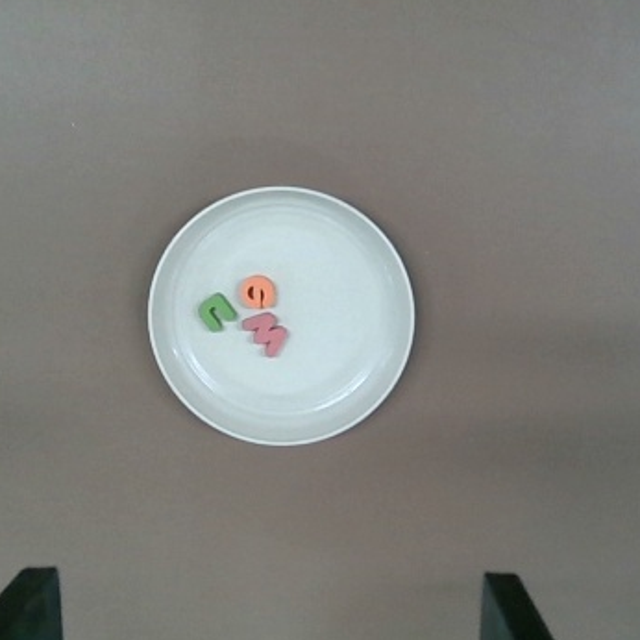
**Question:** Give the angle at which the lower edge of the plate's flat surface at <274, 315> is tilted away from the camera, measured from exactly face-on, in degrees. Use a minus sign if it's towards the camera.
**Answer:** 12

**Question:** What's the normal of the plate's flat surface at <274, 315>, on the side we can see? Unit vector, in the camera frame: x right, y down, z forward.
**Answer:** [0.03, 0.21, -0.98]

